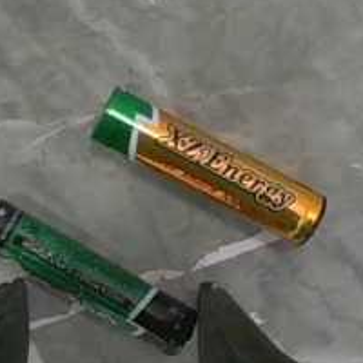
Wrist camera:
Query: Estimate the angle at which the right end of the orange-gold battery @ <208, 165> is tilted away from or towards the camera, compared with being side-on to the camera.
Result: Away from the camera by 8 degrees.
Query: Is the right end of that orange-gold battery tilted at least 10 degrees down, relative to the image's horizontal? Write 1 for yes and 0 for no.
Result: 1
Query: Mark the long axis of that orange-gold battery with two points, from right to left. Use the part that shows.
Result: <318, 222> and <100, 109>
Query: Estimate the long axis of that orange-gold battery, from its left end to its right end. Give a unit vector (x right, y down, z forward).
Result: [0.88, 0.46, 0.11]
